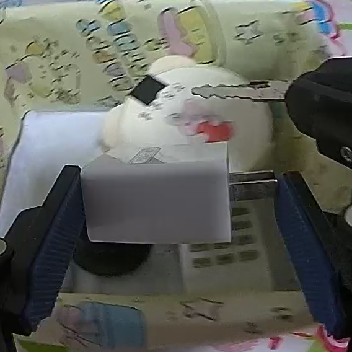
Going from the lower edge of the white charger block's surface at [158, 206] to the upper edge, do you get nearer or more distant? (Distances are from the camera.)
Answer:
nearer
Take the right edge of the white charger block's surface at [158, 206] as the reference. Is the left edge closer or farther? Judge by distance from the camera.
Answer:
farther
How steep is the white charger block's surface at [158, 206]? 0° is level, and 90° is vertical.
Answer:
47°
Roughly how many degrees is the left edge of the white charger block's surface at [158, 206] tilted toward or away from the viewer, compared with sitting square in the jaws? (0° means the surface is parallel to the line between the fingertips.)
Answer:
away by 8°
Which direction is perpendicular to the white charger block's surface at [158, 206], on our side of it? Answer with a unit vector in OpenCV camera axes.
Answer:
(-0.13, 0.37, -0.92)
